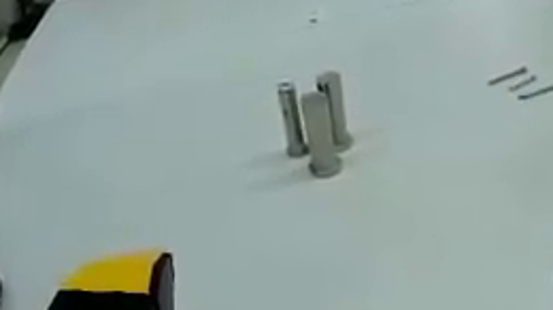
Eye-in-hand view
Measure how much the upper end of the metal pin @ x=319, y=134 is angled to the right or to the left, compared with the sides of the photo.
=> 10 deg left
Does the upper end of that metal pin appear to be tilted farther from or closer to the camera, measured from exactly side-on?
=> closer
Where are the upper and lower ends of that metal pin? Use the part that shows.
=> x=312, y=91 and x=327, y=177
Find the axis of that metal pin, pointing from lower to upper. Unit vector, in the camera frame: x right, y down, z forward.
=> [-0.20, -0.80, -0.57]
